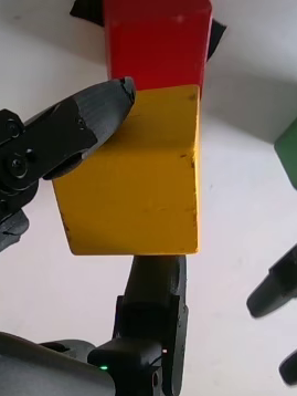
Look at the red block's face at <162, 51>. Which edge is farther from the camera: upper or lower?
lower
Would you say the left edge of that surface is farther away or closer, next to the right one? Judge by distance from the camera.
closer
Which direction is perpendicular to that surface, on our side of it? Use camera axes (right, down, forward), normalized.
x=0.11, y=0.64, z=-0.76
